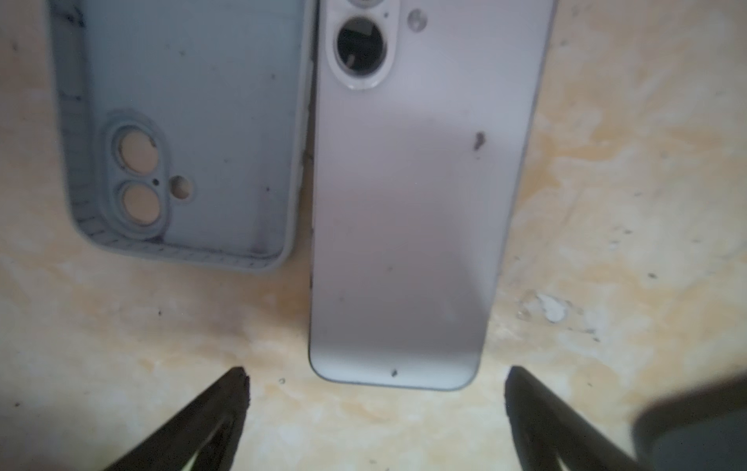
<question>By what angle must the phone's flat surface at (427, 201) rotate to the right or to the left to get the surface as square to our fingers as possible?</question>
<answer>Turn it 1 degree left</answer>
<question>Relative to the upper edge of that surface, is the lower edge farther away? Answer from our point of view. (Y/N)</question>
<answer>Y</answer>
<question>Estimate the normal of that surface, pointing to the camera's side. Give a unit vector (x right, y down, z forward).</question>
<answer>[0.02, 0.28, -0.96]</answer>
